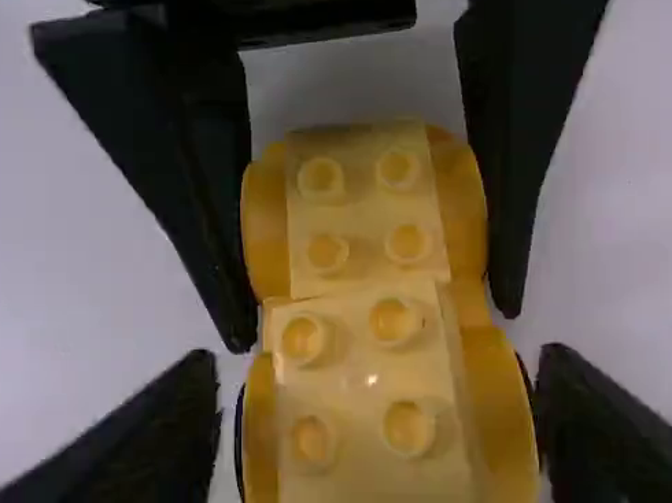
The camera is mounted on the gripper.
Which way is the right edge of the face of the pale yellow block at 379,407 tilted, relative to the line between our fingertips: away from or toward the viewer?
Toward

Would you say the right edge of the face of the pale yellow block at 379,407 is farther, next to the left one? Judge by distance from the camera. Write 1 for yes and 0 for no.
0

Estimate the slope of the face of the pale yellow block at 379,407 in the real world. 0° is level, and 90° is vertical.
11 degrees

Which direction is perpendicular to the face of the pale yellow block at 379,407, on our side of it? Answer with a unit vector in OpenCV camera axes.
[-0.23, -0.14, -0.96]

